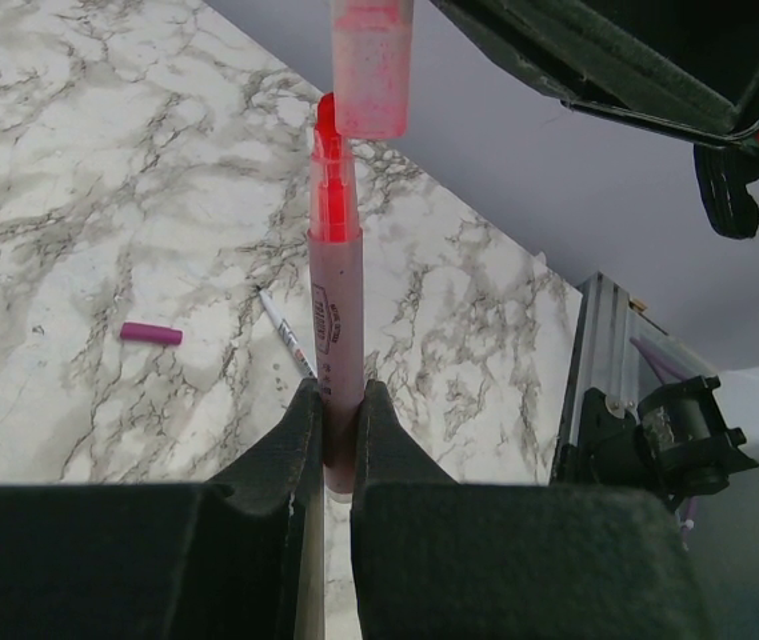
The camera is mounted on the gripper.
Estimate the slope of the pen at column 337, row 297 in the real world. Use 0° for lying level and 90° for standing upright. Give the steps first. Ends: lower column 343, row 493; upper column 331, row 93
Axis, upper to lower (right, down, forward): x=-0.01, y=0.86, z=0.51
Up: x=0.47, y=-0.52, z=-0.72
Result: 55°
